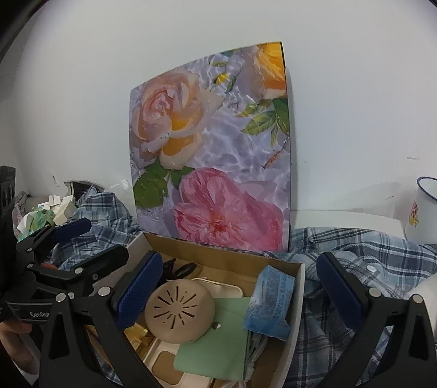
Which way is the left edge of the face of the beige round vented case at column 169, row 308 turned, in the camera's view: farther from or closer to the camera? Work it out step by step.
Normal (right, down, forward): [-0.26, -0.83, -0.48]
Result: Farther.

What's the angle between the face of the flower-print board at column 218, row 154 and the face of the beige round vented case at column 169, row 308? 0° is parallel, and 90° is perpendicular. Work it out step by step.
Normal (right, down, forward): [-0.45, 0.20, -0.87]
Other normal: [-0.26, -0.83, -0.48]
Result: 68°.

